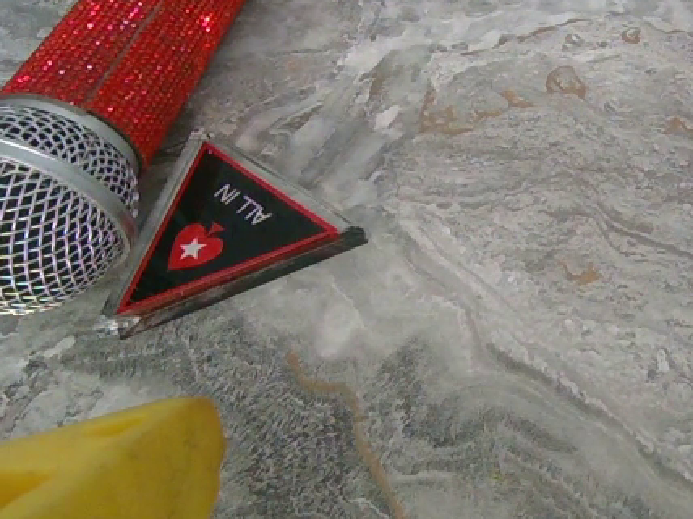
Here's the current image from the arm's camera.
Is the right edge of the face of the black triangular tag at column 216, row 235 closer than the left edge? yes
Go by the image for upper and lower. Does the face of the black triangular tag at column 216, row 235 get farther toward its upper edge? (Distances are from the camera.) yes
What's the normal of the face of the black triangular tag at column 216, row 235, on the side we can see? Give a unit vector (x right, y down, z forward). [-0.24, -0.50, -0.83]
